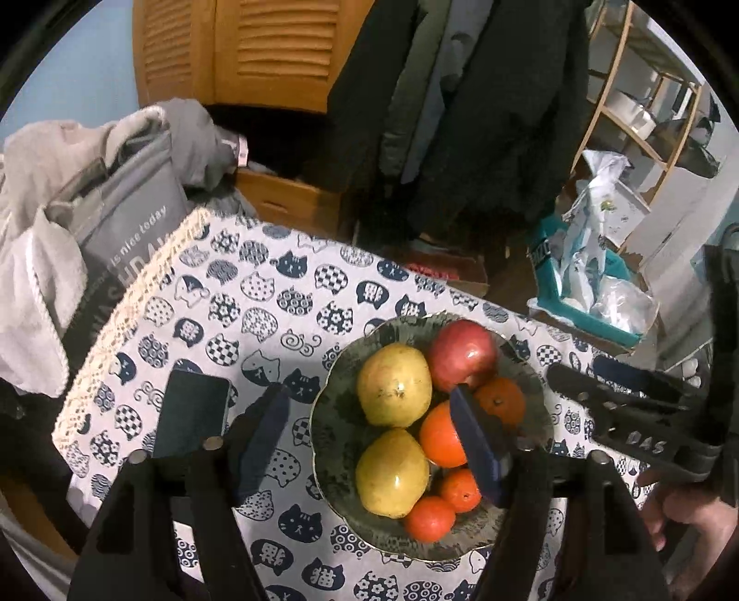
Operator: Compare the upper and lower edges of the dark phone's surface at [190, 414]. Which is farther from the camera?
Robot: the upper edge
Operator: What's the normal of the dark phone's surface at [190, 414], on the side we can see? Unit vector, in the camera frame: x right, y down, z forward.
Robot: x=0.23, y=-0.60, z=-0.77
